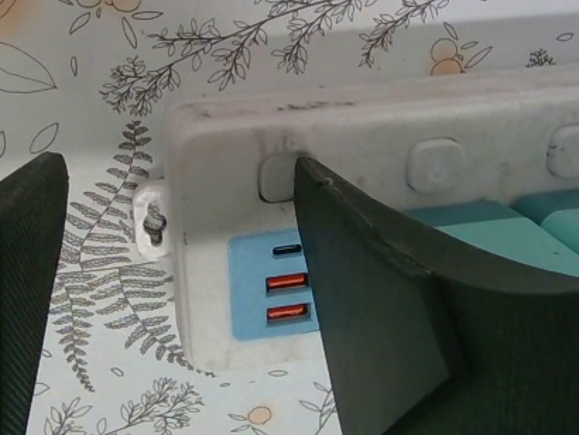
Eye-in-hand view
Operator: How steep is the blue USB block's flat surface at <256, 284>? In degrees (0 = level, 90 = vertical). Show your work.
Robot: Normal (right, down, forward): x=0.27, y=0.43, z=-0.86
Up: x=0.28, y=0.44, z=-0.86
Result: 1 degree
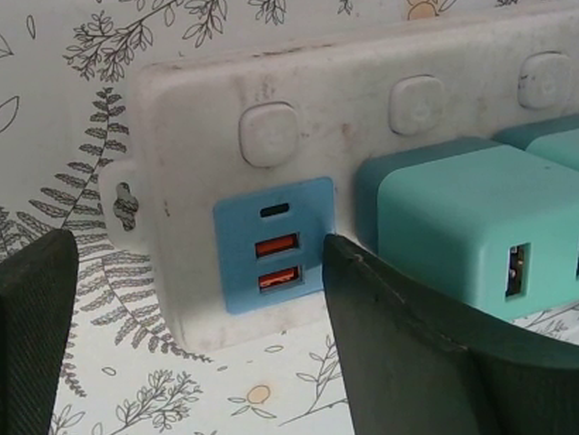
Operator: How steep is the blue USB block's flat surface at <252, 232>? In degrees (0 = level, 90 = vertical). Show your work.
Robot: Normal (right, down, forward): x=0.40, y=0.35, z=-0.85
Up: x=0.42, y=0.36, z=-0.83
Result: 2 degrees
